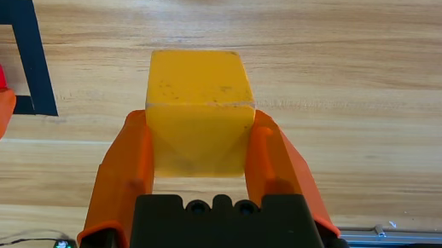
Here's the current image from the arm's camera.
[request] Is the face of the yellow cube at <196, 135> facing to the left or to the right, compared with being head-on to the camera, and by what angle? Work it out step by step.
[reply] Normal (right, down, forward): (0.10, 0.62, -0.78)
Result: 3 deg to the right
